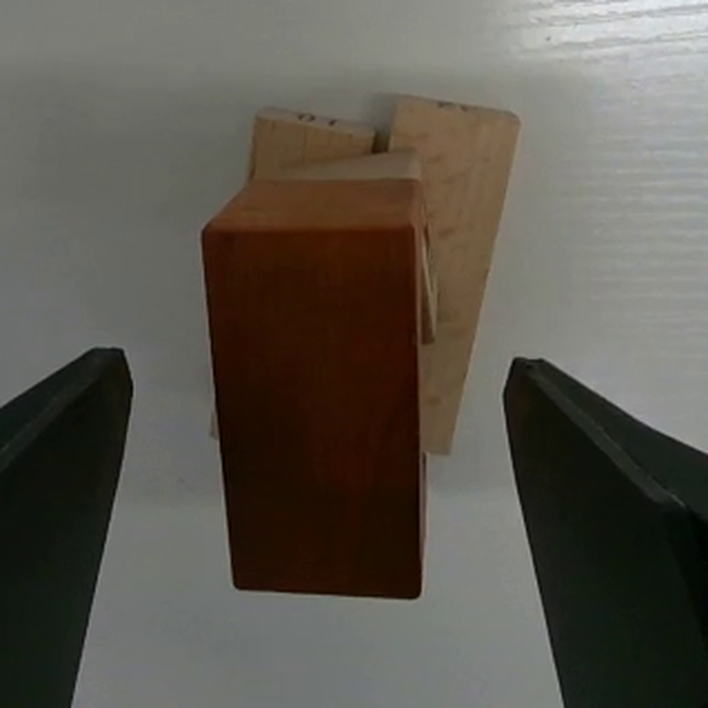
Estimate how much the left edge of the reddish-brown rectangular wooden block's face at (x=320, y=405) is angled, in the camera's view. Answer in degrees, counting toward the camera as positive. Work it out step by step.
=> Normal (right, down, forward): (-0.08, 0.37, -0.93)
Result: -7
